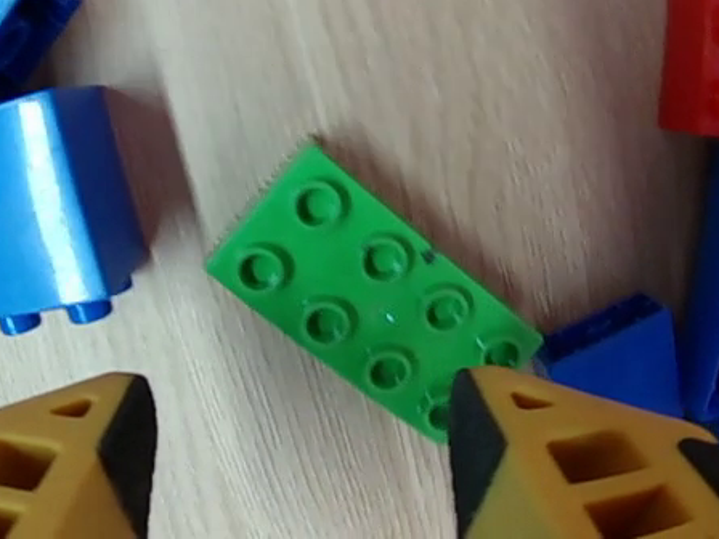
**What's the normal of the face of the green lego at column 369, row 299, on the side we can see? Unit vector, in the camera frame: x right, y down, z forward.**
[0.07, 0.29, -0.95]

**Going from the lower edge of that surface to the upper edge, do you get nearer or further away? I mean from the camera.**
Nearer

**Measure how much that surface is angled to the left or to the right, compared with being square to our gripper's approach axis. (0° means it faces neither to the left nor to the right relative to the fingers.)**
1° left

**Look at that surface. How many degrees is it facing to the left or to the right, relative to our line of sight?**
5° right

